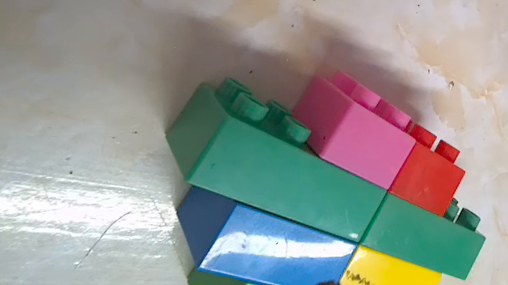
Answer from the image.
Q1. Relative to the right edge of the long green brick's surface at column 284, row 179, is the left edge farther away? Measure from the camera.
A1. no

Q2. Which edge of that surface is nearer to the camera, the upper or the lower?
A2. the upper edge

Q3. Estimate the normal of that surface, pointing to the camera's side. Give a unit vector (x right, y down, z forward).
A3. x=0.30, y=0.35, z=-0.89

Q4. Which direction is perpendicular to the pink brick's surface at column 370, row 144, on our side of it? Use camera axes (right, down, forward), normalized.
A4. x=0.29, y=0.36, z=-0.89

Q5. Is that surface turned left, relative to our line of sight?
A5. no

